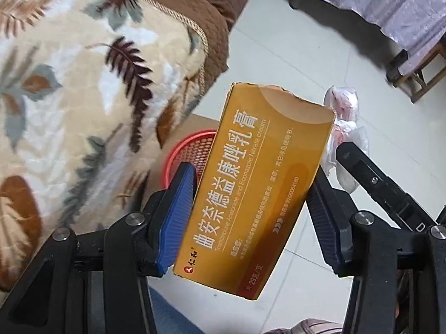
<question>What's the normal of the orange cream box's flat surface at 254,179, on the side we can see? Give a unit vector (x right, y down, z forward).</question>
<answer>x=-0.20, y=0.18, z=-0.96</answer>
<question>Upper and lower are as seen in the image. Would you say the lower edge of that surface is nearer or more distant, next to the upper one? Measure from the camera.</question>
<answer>More distant.</answer>
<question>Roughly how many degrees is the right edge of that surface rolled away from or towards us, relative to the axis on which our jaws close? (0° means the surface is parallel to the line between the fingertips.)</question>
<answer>7 degrees towards us.</answer>
